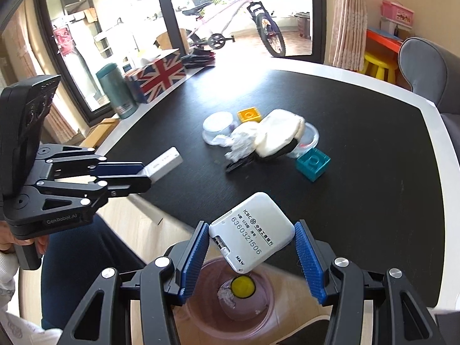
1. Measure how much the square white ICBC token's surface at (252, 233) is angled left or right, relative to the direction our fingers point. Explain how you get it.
Normal (right, down, forward): (-0.11, -0.46, -0.88)
Fingers: (0.10, -0.23, 0.97)
Result: left by 1°
